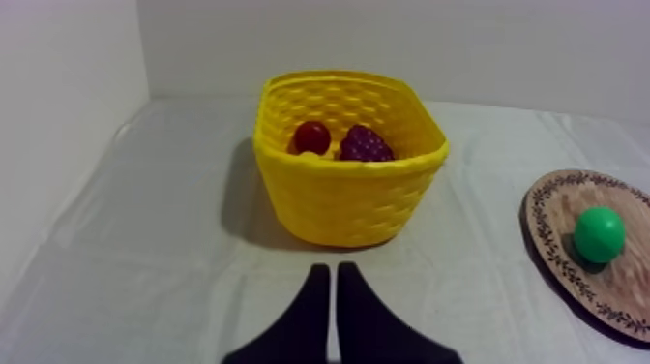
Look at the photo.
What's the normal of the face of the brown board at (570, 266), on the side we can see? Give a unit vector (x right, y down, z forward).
(0.04, -0.79, -0.61)
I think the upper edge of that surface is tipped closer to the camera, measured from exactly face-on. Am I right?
No
